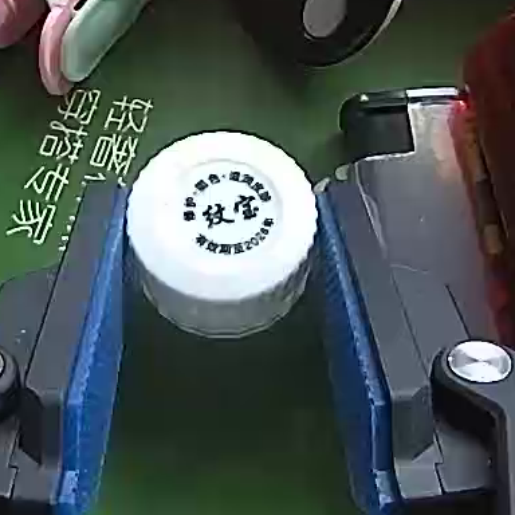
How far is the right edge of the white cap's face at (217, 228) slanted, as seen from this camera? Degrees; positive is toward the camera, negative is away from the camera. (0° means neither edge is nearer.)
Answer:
2
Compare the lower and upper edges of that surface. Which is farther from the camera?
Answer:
upper
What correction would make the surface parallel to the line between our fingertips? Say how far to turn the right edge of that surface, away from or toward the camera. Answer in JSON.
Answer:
{"turn": "away", "degrees": 3}
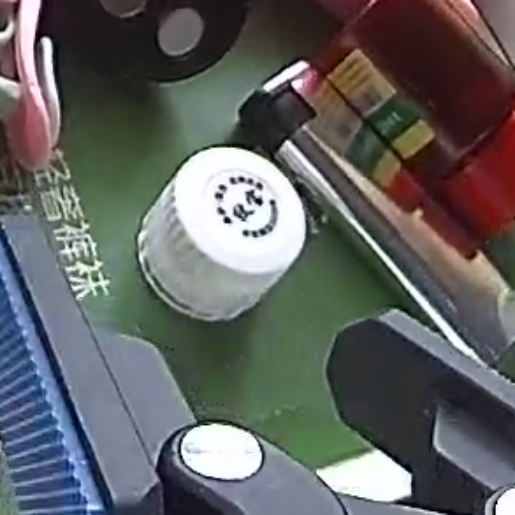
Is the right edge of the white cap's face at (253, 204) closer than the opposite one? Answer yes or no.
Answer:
no
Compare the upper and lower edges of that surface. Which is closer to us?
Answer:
lower
